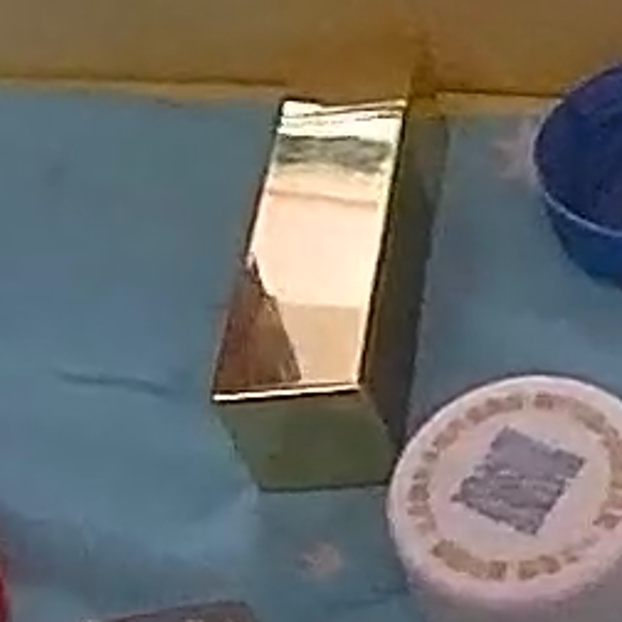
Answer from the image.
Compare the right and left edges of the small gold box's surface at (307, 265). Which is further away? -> left
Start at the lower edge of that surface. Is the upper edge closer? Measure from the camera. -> nope
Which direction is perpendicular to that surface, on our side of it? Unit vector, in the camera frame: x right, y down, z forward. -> (-0.32, -0.64, -0.70)
